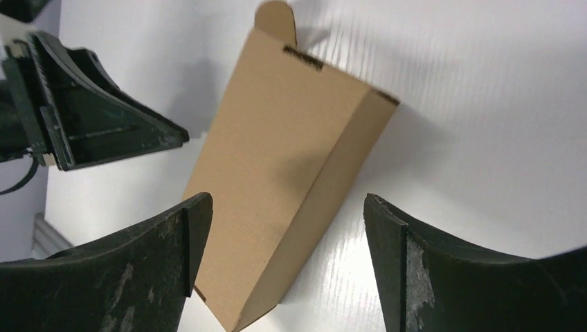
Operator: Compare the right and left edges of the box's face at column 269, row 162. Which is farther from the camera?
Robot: Left.
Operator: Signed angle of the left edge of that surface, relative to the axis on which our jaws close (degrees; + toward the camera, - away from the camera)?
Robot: -33
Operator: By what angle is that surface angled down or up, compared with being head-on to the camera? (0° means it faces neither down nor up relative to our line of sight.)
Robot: Down by 1°.
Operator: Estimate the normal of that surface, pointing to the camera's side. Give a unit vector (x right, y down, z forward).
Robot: x=-0.56, y=0.02, z=-0.83
